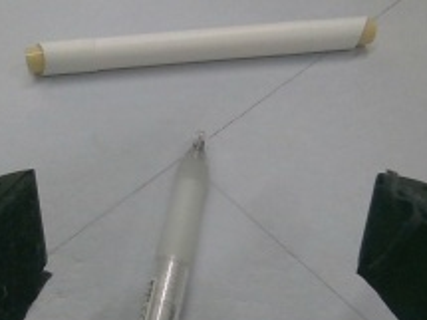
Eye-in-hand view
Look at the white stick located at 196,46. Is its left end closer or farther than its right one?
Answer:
Closer.
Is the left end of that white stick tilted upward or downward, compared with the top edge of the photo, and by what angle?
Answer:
Downward by 4°.
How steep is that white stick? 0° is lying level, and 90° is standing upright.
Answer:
0°.
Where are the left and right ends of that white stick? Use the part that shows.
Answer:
26,59 and 375,33
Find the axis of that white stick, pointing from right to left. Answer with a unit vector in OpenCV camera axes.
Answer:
x=-0.99, y=0.08, z=-0.15
